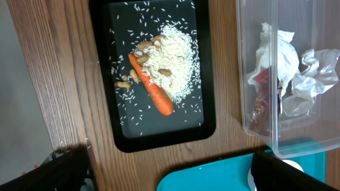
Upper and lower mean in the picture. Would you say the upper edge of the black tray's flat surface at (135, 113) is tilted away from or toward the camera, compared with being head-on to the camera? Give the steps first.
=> Normal (right, down, forward): (0.17, 0.19, -0.97)
Result: Toward the camera.
